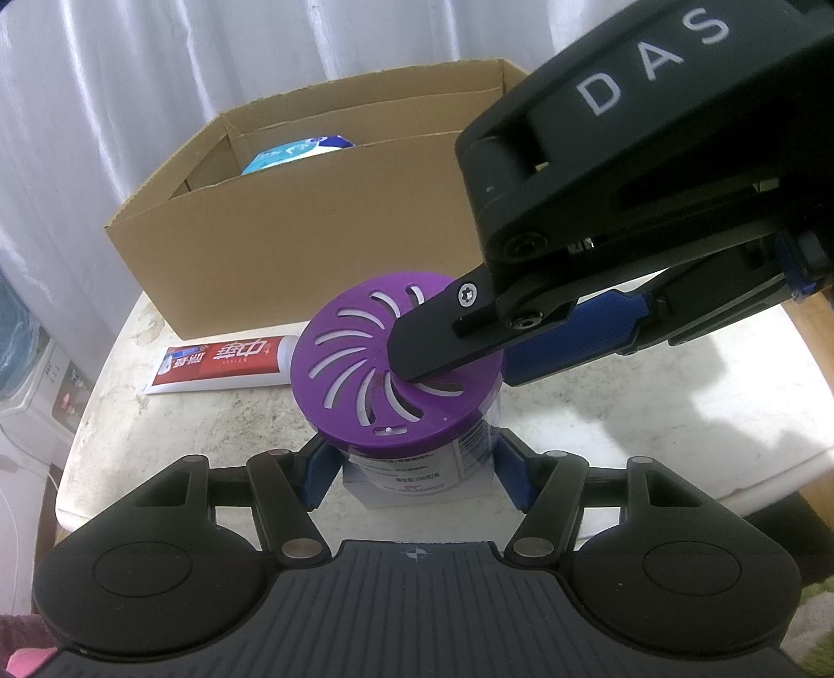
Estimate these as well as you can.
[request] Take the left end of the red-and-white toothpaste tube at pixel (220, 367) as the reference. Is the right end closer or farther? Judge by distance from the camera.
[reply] closer
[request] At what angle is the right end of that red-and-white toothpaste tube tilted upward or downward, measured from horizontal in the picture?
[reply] up by 8 deg
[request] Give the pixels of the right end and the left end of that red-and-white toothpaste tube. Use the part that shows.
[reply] (301, 356) and (141, 378)
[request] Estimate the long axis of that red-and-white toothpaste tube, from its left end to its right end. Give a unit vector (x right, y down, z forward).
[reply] [0.97, -0.13, -0.21]
